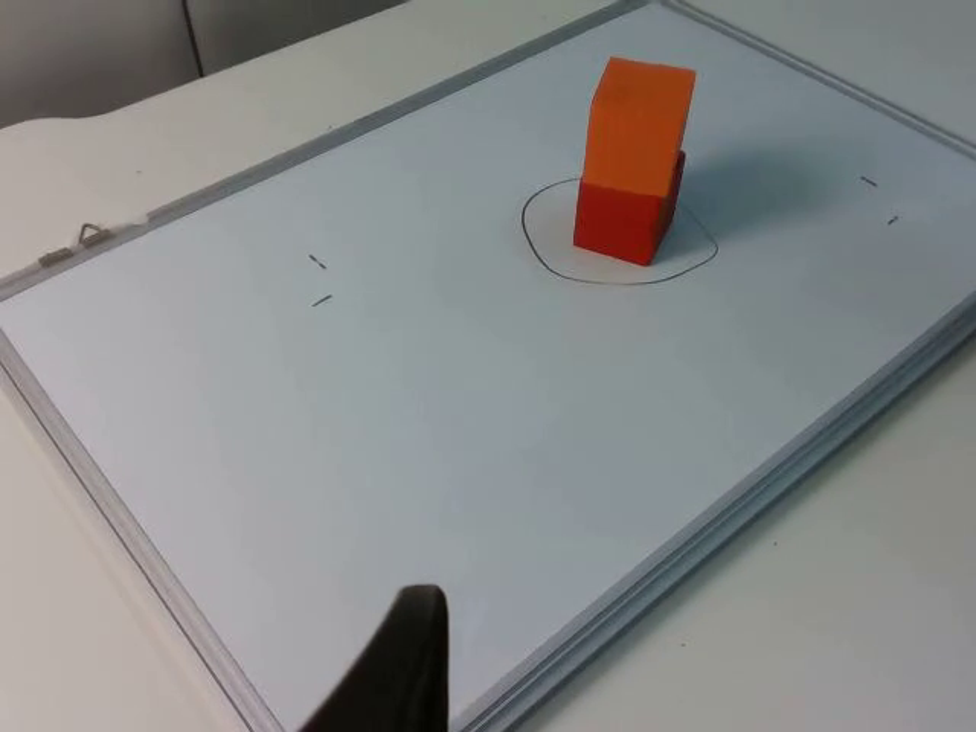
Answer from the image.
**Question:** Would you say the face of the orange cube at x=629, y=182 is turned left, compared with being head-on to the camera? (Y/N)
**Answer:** Y

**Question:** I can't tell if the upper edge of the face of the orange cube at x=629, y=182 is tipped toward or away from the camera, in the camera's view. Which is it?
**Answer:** Toward.

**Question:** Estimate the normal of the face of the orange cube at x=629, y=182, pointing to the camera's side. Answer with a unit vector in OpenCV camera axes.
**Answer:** (-0.35, 0.68, -0.65)

